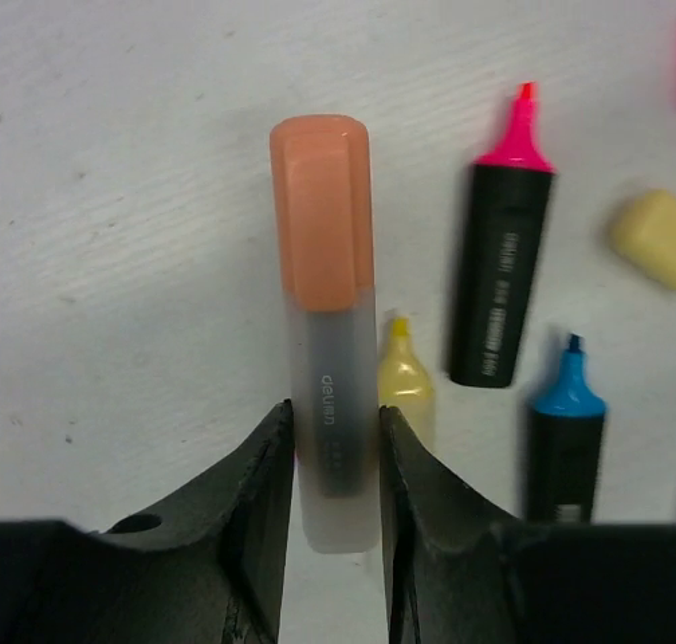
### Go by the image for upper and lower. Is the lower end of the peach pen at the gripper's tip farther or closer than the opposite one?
Farther

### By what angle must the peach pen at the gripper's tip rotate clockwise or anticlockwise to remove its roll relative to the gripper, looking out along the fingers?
Turn it 3 degrees clockwise

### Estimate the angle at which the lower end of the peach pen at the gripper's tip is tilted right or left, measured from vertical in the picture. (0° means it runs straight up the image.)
3 degrees right

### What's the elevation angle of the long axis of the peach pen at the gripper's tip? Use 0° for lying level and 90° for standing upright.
5 degrees

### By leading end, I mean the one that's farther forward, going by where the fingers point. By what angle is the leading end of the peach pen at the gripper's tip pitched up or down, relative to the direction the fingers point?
59 degrees up

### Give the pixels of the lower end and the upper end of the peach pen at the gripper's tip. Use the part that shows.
[344, 553] and [318, 115]

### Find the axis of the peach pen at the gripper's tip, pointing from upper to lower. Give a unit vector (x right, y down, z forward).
(0.05, 0.96, 0.28)

